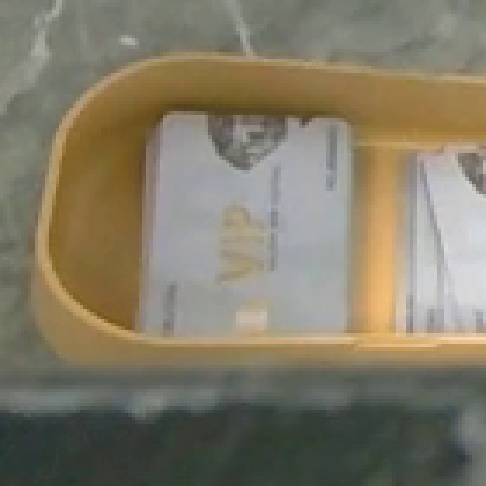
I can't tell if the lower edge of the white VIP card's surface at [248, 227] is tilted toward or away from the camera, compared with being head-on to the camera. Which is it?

toward

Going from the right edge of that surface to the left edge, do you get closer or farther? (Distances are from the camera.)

closer

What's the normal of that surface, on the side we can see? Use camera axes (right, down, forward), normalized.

[0.15, -0.45, -0.88]

